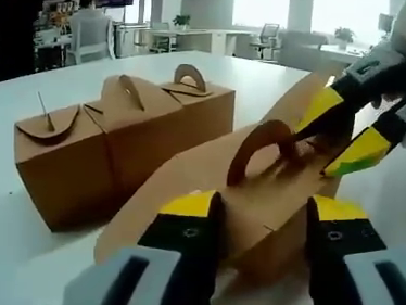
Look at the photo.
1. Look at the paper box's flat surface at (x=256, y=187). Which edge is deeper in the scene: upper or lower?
Upper.
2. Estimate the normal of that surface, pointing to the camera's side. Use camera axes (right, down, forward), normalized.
[-0.06, -0.81, -0.58]
